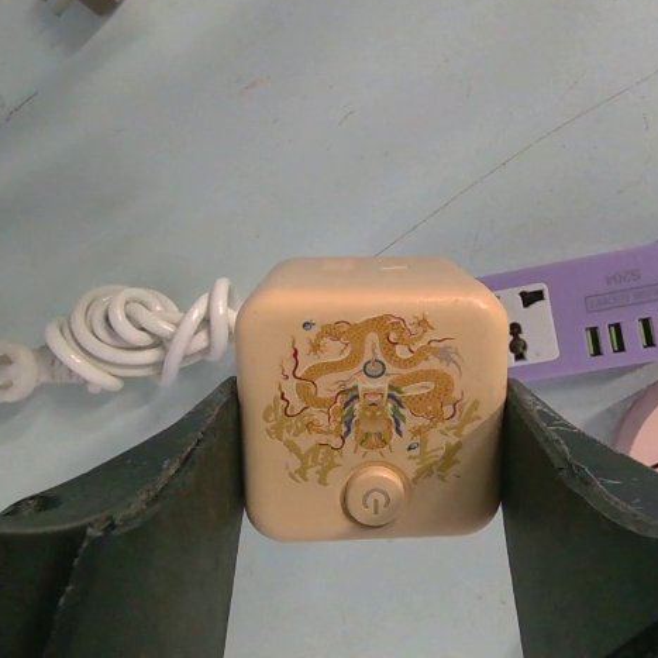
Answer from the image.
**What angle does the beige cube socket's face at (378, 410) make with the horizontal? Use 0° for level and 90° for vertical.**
19 degrees

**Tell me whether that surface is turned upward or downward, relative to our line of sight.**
down

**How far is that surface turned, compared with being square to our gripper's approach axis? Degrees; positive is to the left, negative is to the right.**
-5

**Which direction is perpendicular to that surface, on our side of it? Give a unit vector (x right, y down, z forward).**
[-0.03, 0.22, -0.98]

